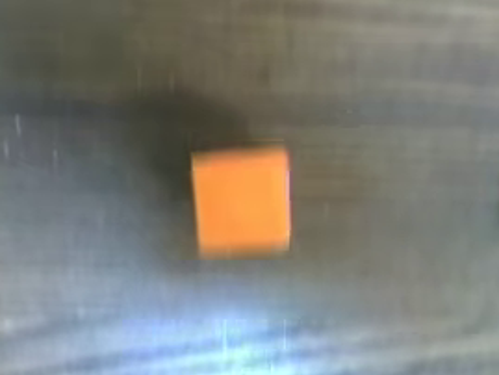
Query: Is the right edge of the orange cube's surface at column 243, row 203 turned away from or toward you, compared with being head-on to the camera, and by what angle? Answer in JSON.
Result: {"direction": "toward", "degrees": 3}
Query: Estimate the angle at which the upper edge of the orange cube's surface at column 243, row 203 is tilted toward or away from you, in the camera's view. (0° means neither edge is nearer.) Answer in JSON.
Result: {"direction": "away", "degrees": 2}
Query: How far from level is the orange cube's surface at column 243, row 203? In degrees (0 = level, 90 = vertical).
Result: 4°
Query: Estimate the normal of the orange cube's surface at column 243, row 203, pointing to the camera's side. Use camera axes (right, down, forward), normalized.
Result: (-0.04, -0.06, -1.00)
